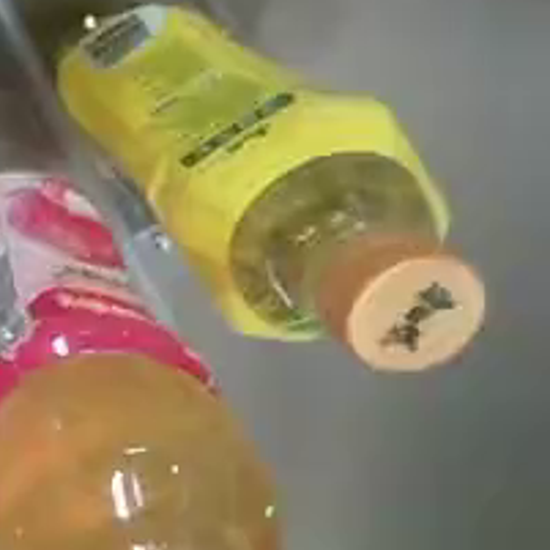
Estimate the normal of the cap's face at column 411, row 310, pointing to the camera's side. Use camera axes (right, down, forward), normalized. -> (0.34, 0.37, -0.87)
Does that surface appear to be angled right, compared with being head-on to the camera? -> yes
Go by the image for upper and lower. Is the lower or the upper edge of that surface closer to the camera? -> the upper edge
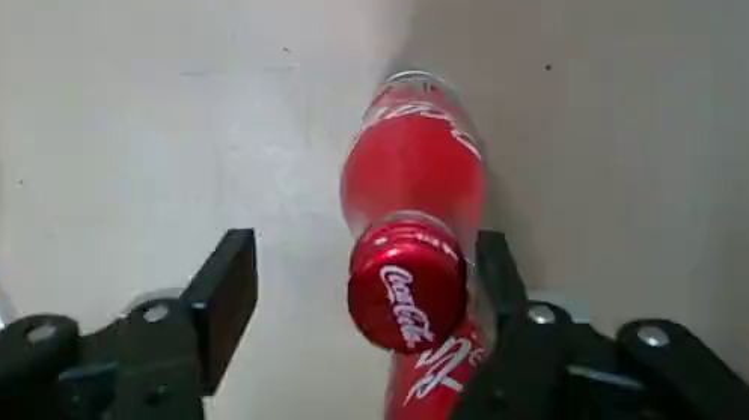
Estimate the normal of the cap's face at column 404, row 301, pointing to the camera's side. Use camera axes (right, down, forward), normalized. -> (-0.07, 0.42, -0.91)
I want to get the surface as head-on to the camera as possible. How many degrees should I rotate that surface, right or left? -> turn it 2 deg right
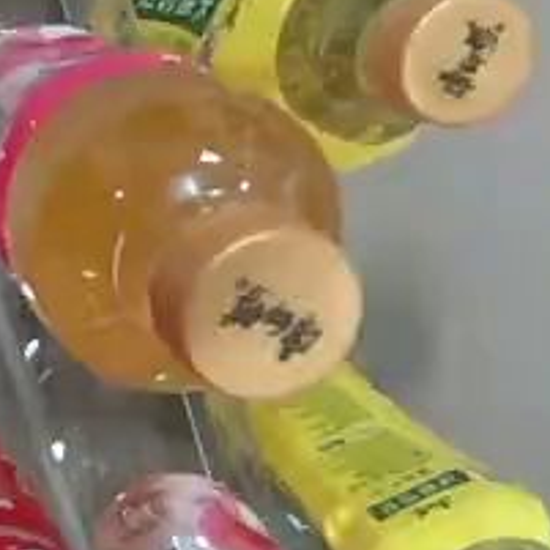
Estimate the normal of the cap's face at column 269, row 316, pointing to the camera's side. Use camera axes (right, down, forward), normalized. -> (0.37, 0.27, -0.89)
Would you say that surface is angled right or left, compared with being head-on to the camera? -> right
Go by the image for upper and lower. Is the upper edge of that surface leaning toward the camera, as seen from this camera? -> yes
